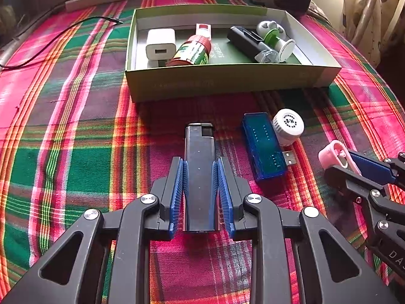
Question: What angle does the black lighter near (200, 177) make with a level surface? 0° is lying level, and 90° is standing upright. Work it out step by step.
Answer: Ends: lower (202, 232); upper (199, 122)
Axis, upper to lower (right, down, forward): [0.04, 0.89, -0.45]
Up: [0.09, -0.44, -0.89]
Result: 1°.

